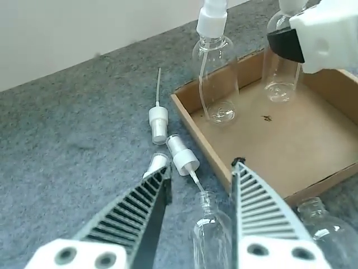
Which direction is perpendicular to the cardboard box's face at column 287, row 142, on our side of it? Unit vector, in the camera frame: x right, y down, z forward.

[-0.22, -0.59, -0.78]

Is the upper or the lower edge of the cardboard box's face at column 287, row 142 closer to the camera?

Lower.

